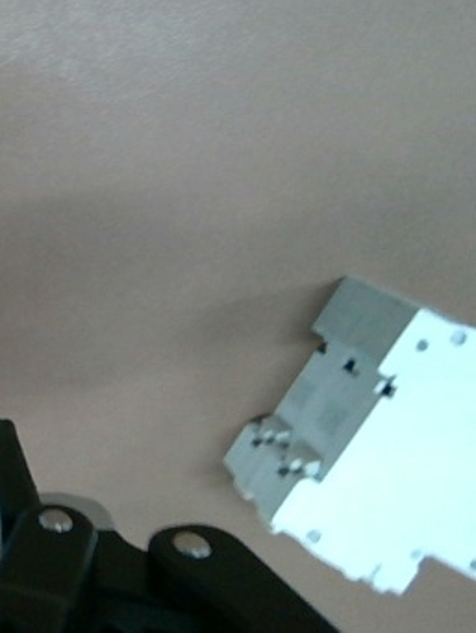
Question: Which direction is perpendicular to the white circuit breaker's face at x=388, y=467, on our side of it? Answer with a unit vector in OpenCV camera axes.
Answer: (0.37, 0.31, -0.88)

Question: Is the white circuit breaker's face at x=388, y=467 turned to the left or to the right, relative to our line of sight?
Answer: Right.

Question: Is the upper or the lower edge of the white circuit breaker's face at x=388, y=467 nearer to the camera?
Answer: Upper.

